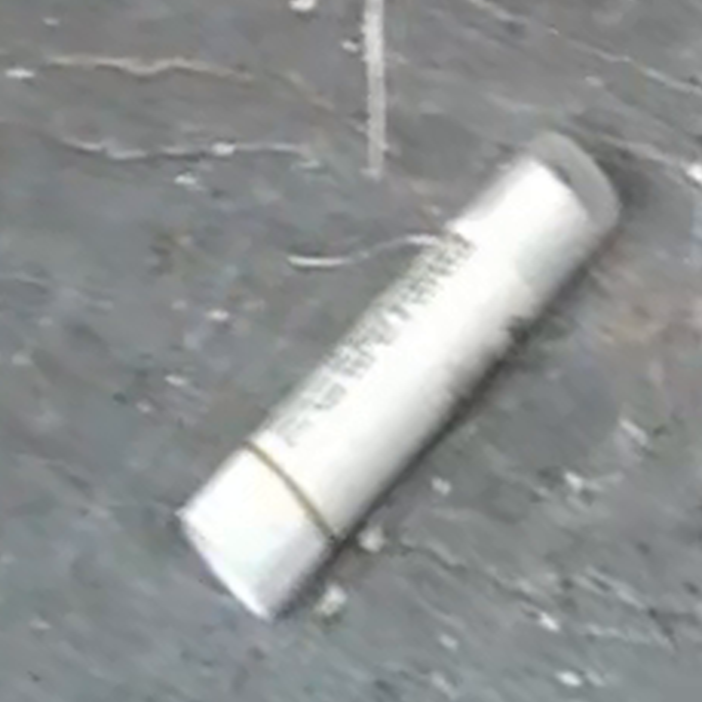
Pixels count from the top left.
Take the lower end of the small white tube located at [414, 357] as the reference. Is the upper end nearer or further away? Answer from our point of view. Further away
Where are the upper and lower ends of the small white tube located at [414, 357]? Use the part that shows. [591, 157] and [217, 579]
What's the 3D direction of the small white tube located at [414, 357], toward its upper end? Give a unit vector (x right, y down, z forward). x=0.70, y=-0.69, z=0.19
